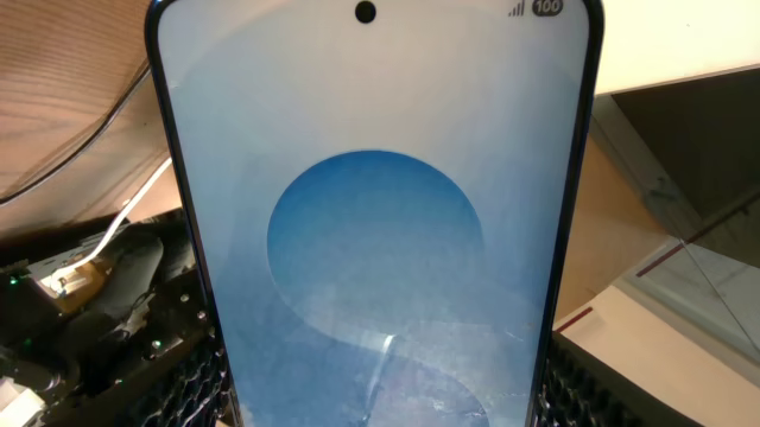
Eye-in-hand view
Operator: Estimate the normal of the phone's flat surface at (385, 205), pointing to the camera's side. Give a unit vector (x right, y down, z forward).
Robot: (-0.04, 0.33, -0.94)
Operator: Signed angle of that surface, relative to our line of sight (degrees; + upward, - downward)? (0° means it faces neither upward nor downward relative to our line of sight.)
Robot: -18
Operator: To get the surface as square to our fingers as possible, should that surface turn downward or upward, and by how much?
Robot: turn it 7 degrees down
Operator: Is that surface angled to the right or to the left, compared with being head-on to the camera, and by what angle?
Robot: 2 degrees left
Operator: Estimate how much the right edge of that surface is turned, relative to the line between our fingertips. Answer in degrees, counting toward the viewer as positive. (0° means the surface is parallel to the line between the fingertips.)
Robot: 2
